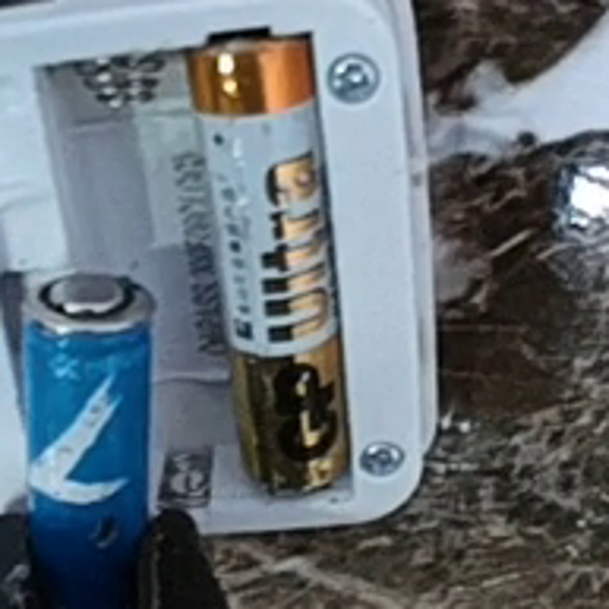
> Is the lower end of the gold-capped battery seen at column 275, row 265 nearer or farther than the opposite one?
Farther.
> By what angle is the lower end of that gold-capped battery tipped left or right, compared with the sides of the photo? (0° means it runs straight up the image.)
7° right.
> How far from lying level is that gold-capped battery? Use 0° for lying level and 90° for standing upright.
1°.
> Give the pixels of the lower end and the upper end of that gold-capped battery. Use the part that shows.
column 301, row 492 and column 245, row 38
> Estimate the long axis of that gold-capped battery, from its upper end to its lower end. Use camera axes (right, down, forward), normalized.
x=0.10, y=0.87, z=0.48
